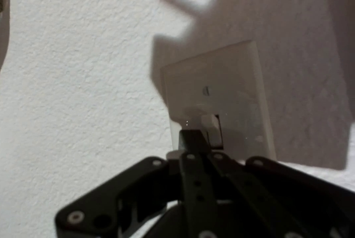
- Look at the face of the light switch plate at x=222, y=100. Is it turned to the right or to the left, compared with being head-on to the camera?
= Left
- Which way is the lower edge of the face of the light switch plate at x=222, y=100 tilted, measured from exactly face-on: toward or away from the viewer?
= Toward
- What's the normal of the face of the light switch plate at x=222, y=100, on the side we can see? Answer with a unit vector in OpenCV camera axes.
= [-0.43, -0.09, -0.90]
